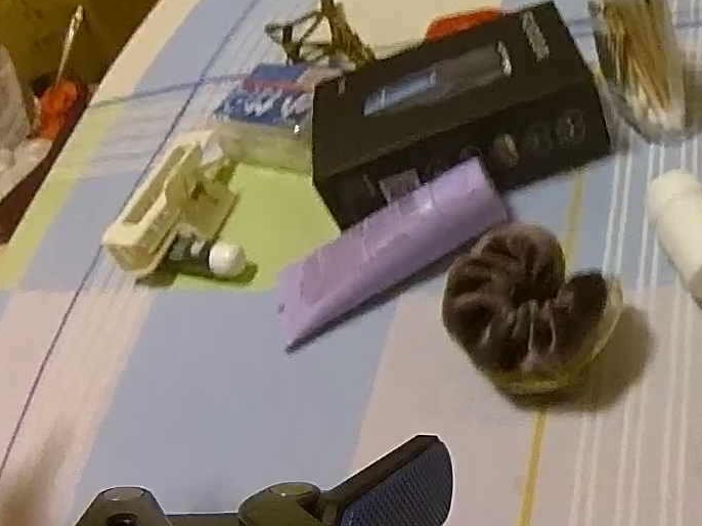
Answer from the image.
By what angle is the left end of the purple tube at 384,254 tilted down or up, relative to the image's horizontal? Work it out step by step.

Ends: left 273,324; right 498,186
Result: 31° down

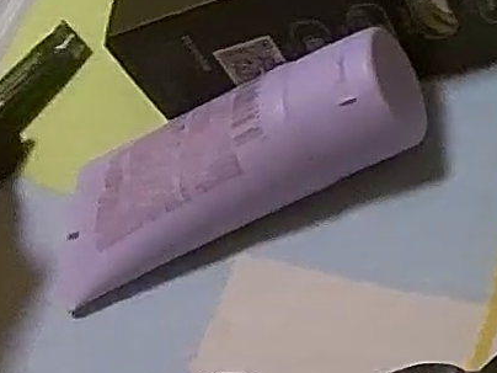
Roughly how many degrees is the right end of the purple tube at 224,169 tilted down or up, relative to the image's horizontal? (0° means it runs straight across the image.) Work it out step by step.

Ends: right 414,73; left 40,270
Result: 28° up

